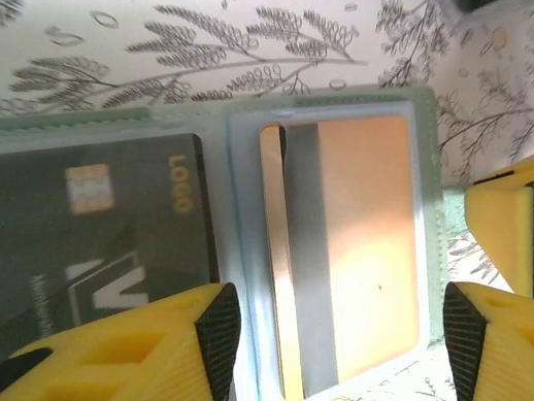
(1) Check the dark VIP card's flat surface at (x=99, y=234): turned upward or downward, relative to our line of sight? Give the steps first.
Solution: Normal (right, down, forward): x=0.34, y=0.15, z=-0.93
Result: down
